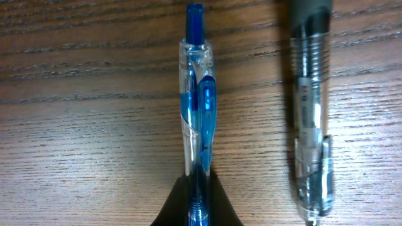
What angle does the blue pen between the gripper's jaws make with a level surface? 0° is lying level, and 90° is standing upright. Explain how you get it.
Ends: lower x=200, y=225; upper x=194, y=3
Axis, upper to lower (right, down, forward): (0.02, 0.96, 0.29)
Up: (-0.12, 0.41, -0.90)
Result: 8 degrees
